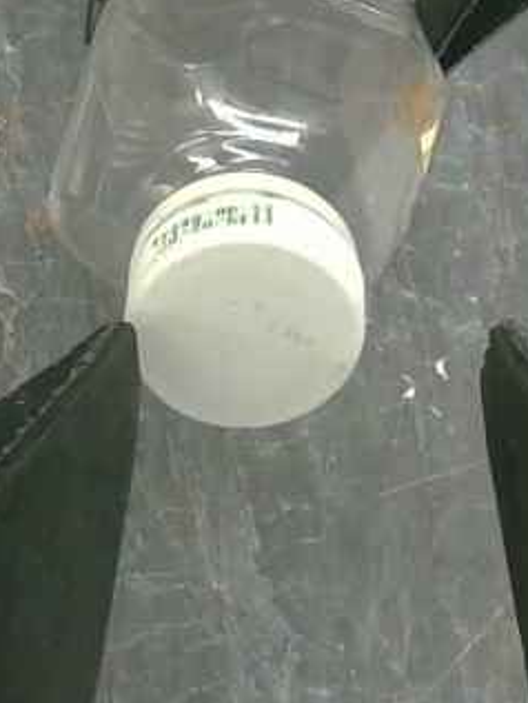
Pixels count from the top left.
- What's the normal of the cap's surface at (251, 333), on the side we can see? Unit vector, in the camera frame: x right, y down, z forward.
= (0.04, 0.57, -0.82)
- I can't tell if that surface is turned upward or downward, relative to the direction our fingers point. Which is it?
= up
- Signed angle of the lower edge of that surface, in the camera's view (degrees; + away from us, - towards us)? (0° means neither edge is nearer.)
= 33
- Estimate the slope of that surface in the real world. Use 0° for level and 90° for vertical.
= 50°
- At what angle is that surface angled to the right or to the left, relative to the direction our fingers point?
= 5° right
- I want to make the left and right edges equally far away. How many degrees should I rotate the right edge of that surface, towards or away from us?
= turn it 2° towards us
